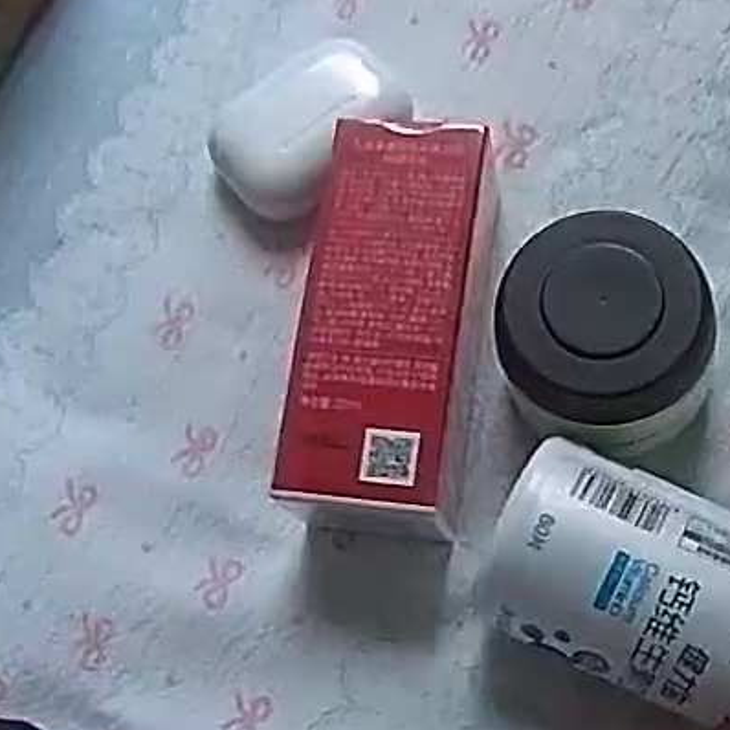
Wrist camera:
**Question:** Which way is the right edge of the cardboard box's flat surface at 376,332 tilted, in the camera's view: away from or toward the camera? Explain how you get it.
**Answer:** Normal (right, down, forward): (-0.18, -0.31, -0.93)
Result: toward the camera

